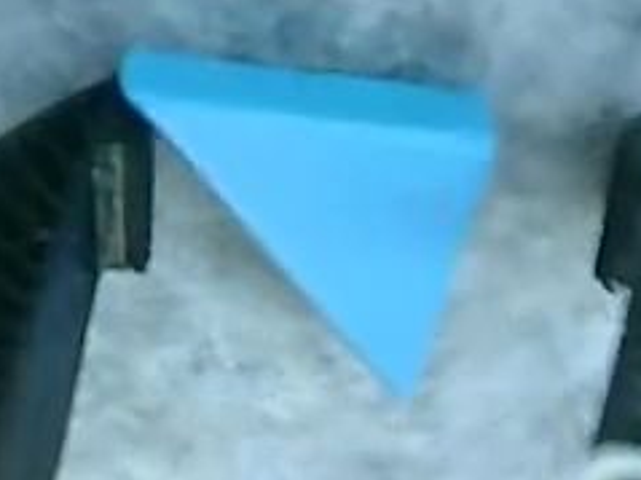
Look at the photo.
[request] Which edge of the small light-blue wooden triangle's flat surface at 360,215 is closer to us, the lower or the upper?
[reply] upper
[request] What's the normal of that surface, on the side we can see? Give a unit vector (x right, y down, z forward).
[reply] [-0.02, 0.72, -0.69]
